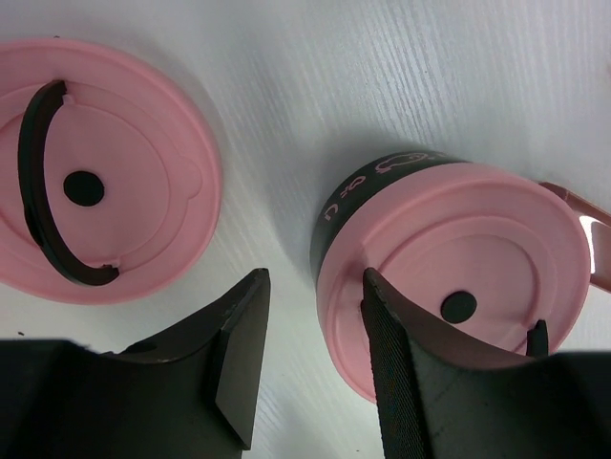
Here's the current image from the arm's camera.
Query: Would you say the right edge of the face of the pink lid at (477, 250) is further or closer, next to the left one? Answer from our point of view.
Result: further
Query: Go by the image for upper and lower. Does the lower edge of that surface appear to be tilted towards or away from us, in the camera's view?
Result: away from us
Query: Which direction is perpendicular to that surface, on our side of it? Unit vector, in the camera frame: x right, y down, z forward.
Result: x=0.12, y=0.43, z=-0.90
